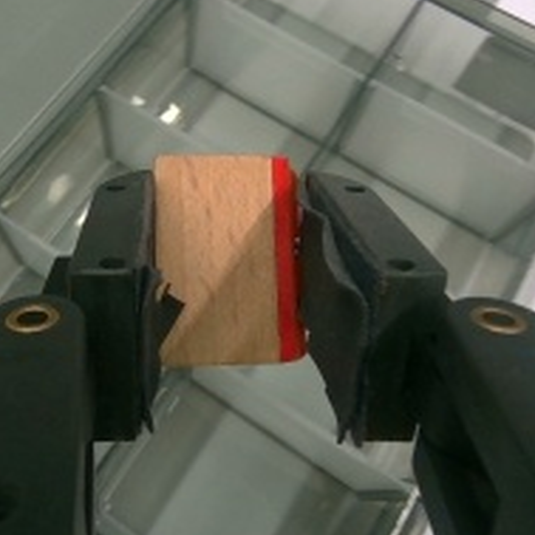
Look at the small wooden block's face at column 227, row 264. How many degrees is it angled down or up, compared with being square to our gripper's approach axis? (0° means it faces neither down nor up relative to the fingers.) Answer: 28° up
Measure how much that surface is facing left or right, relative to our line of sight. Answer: 6° right
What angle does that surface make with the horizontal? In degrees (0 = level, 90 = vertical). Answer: 12°
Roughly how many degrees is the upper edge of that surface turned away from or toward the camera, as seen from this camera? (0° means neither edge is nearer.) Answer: 8° away
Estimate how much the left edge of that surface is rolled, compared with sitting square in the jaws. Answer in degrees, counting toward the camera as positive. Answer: 2
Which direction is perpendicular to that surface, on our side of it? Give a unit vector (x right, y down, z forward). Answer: [0.16, -0.13, -0.98]
